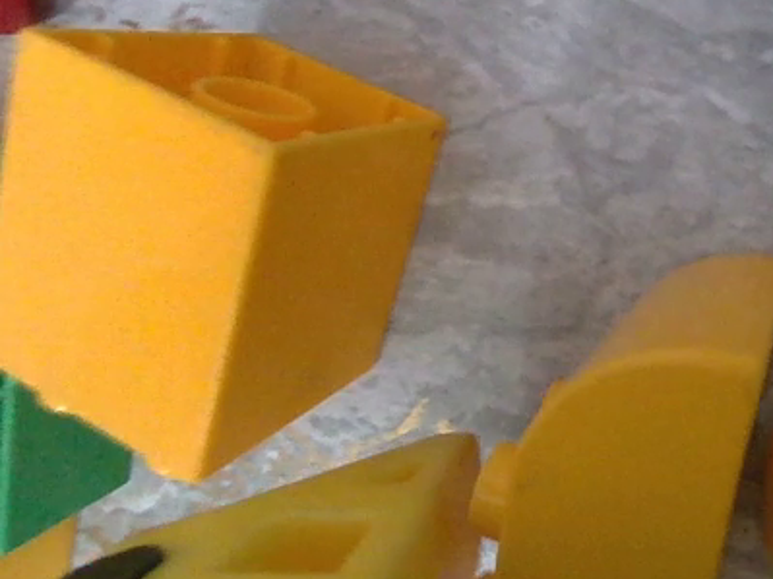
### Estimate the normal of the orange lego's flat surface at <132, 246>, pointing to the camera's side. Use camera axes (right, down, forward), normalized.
[-0.53, 0.28, -0.80]

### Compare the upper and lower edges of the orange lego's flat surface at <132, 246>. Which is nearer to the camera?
The upper edge.

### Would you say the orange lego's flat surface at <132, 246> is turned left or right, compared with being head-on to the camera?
Left.

